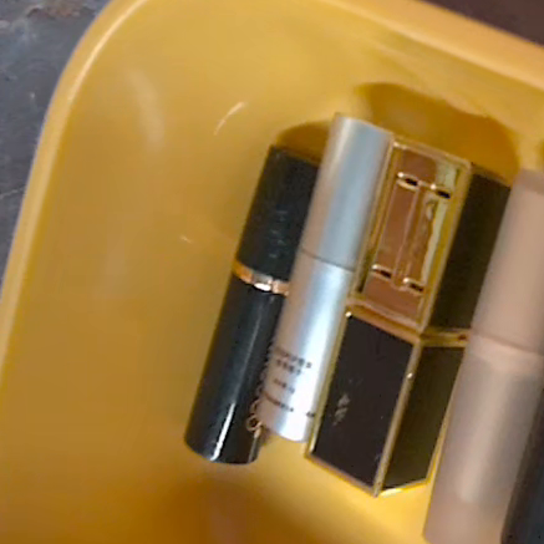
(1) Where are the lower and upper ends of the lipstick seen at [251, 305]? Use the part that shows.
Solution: [207, 460] and [294, 152]
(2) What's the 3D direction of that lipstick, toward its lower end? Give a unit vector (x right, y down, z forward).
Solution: [-0.29, 0.94, 0.18]
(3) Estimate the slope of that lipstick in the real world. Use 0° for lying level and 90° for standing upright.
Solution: 0 deg.
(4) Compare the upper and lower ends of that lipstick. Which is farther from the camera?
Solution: The lower end.
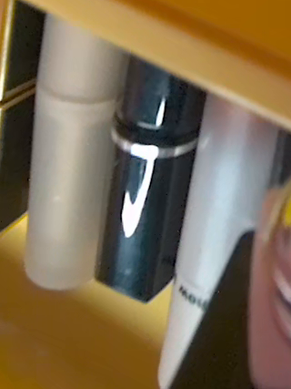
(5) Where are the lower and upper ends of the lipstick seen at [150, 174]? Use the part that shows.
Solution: [130, 300] and [168, 62]
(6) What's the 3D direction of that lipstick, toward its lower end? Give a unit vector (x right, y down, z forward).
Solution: [-0.09, 0.78, 0.62]
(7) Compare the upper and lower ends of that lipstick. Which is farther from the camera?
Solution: The lower end.
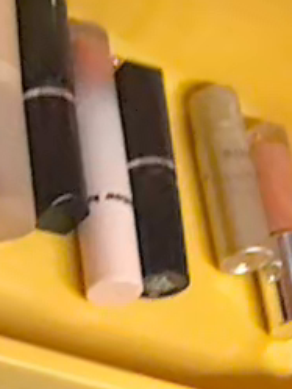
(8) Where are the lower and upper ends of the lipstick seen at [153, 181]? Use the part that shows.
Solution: [169, 296] and [136, 61]
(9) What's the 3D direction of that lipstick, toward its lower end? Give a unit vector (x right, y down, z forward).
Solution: [0.13, 0.88, -0.45]
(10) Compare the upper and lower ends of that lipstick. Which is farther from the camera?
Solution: The upper end.
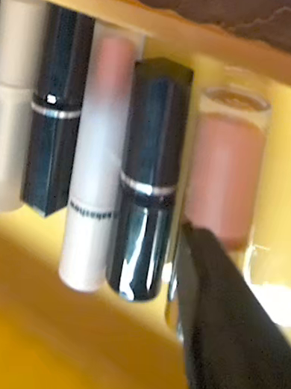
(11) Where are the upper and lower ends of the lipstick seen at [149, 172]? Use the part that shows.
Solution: [166, 59] and [131, 300]
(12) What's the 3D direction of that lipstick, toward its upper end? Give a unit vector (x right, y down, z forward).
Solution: [0.17, -0.87, -0.46]
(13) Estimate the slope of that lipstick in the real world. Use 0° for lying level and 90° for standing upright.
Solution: 1 deg.
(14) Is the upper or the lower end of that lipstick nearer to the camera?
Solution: The upper end.
